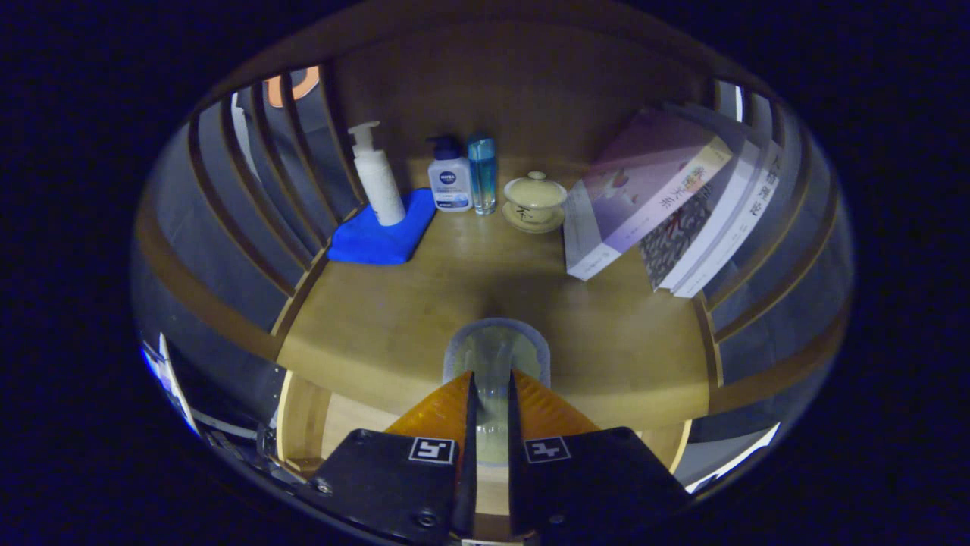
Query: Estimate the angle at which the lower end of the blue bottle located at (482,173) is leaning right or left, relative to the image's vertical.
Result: right by 2°
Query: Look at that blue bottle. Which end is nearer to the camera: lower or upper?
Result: the upper end
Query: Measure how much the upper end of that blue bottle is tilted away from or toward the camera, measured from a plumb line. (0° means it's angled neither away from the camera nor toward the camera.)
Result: toward the camera by 1°
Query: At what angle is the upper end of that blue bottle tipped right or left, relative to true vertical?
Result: right by 2°
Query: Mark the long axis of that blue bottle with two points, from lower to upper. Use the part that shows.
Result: (484,214) and (481,133)
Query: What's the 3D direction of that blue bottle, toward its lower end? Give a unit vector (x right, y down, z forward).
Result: [0.03, 0.58, 0.82]
